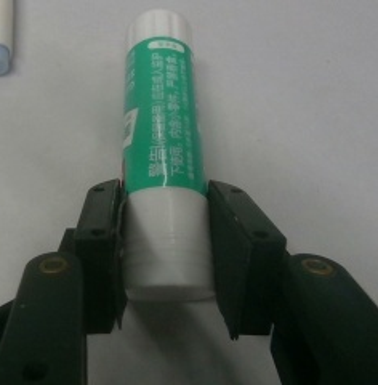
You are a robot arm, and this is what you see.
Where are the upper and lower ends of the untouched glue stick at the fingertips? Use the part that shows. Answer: (150, 10) and (171, 300)
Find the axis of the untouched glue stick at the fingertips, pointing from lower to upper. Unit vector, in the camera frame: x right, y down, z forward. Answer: [-0.09, -0.91, 0.41]
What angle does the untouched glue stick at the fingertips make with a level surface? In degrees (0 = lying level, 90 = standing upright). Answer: 0 degrees
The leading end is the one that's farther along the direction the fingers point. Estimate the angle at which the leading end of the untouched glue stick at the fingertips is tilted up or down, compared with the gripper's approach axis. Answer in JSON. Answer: {"direction": "up", "degrees": 47}
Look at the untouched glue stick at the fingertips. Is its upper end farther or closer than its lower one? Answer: Farther
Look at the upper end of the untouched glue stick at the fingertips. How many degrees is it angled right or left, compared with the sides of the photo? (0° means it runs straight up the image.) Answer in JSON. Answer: {"direction": "left", "degrees": 4}
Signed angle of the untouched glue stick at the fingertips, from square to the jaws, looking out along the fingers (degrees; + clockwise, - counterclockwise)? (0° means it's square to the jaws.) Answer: -2
